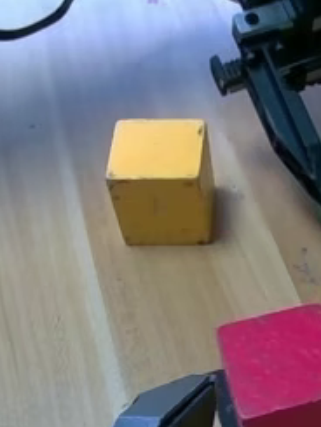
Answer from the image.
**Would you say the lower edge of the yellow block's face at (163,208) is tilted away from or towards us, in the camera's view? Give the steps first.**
Normal (right, down, forward): [-0.04, 0.68, -0.74]
Result: away from us

